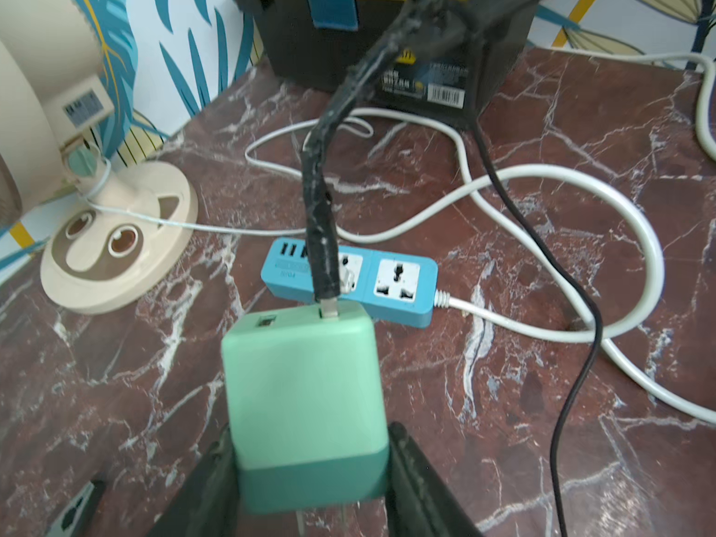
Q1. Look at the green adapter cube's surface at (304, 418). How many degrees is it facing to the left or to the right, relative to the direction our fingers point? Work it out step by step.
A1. Normal (right, down, forward): (0.14, 0.08, -0.99)
Fingers: (-0.13, -0.48, 0.87)
Result: 0°

